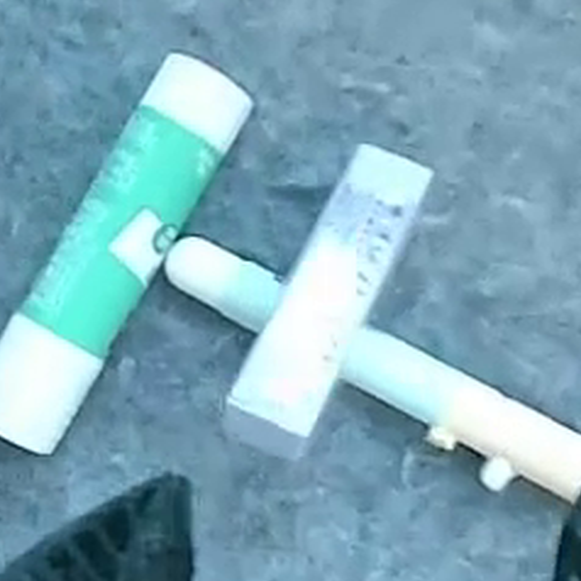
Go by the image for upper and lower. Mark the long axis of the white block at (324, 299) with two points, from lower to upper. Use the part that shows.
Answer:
(247, 441) and (402, 156)
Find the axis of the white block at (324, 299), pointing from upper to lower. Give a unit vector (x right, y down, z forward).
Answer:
[-0.44, 0.79, -0.44]
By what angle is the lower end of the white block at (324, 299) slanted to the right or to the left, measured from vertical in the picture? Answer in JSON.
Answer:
{"direction": "left", "degrees": 28}
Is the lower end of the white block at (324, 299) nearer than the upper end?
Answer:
yes
